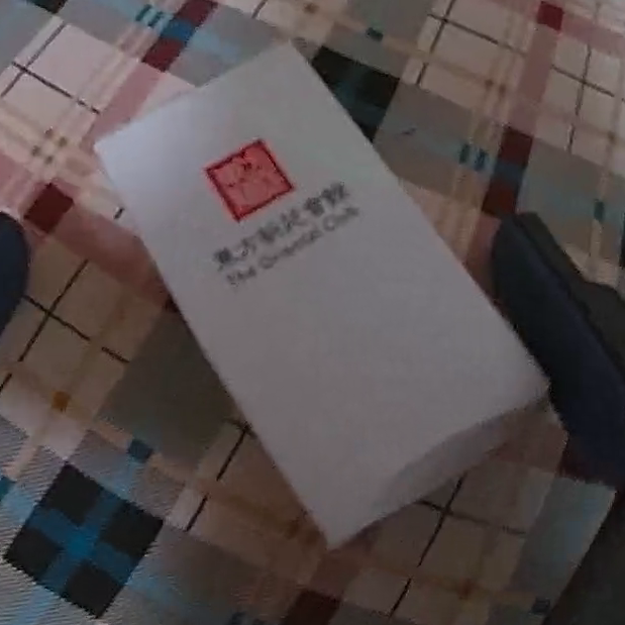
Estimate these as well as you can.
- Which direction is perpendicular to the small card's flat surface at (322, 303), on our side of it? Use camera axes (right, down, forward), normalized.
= x=0.05, y=-0.17, z=-0.98
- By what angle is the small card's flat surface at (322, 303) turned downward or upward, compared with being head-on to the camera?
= Upward by 11°
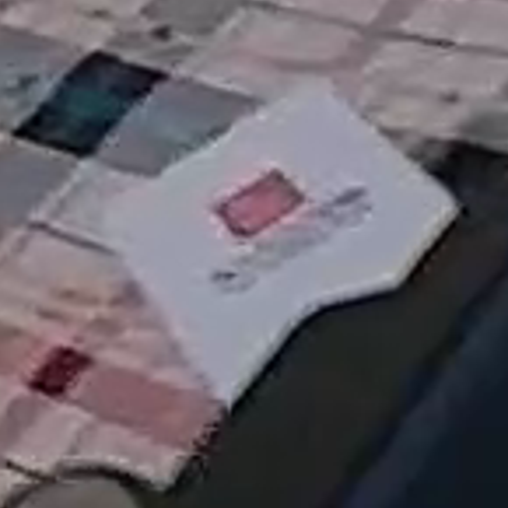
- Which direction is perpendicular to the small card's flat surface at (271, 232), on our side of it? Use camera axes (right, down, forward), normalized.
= x=-0.41, y=-0.72, z=-0.56
